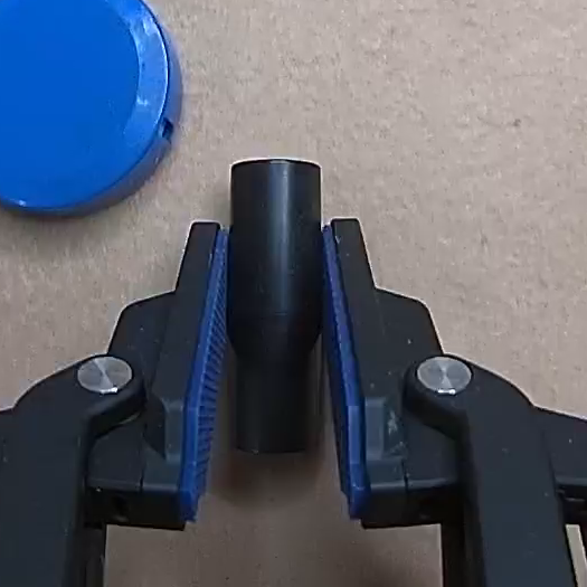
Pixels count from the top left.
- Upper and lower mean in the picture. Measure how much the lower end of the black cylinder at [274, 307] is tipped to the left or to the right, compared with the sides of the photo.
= 1 degree right
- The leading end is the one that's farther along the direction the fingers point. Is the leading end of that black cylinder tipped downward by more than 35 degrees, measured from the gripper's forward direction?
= no
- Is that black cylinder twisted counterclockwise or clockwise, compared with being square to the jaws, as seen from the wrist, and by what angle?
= 1 degree CCW
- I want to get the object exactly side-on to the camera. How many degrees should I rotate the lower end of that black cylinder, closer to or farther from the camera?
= turn it 3 degrees closer to the camera
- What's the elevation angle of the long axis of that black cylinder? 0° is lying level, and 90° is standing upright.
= 1 degree
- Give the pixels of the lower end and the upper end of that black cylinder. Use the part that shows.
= [276, 453] and [272, 159]
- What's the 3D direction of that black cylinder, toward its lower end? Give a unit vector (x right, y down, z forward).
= [0.02, 1.00, 0.03]
